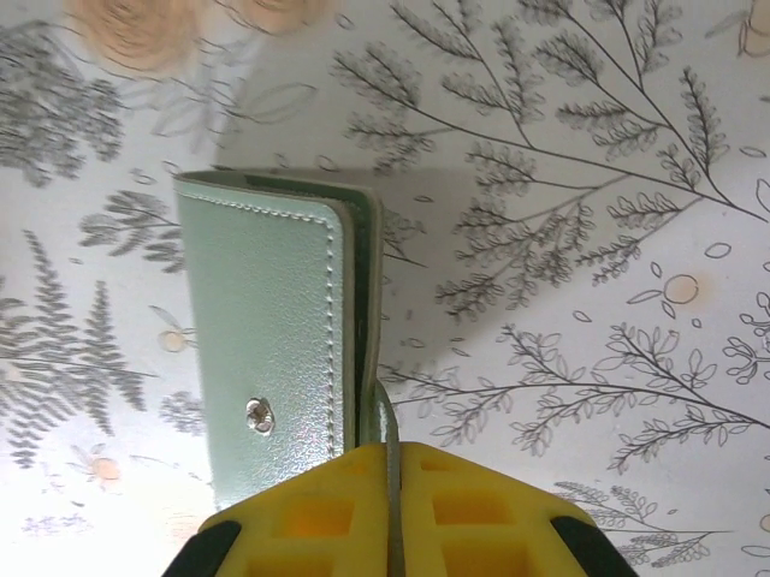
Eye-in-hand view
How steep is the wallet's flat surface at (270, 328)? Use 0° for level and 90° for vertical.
28°
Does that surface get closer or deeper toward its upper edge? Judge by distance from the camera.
closer
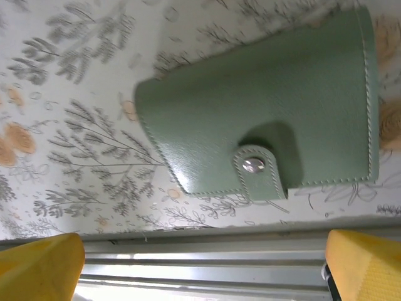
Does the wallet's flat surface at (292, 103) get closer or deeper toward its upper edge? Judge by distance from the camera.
closer
